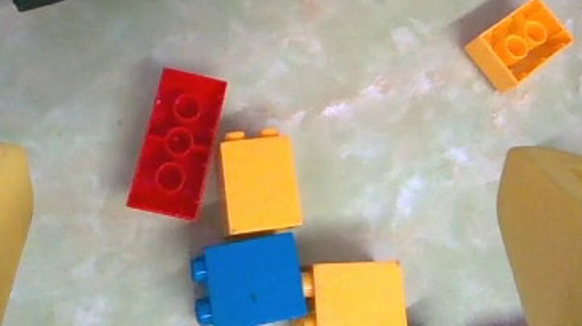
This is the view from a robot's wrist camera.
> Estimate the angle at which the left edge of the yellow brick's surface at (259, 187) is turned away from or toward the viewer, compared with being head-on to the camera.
Toward by 9°.
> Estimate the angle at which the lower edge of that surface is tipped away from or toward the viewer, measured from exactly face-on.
Toward by 7°.
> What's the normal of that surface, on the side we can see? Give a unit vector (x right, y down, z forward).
x=0.19, y=-0.16, z=-0.97
